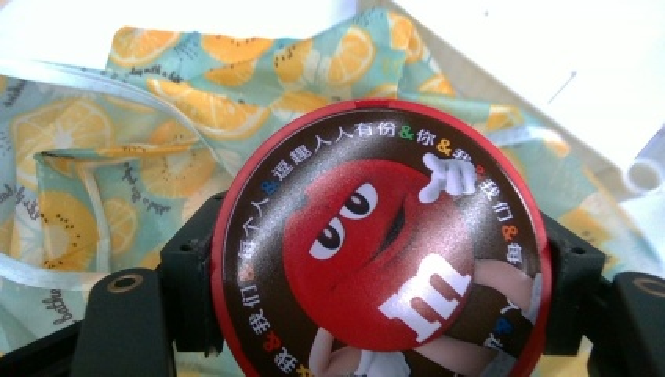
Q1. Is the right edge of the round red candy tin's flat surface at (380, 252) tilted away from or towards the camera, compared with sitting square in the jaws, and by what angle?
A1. 2 degrees towards.

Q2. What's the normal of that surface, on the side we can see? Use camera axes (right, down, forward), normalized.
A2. [-0.04, -0.11, -0.99]

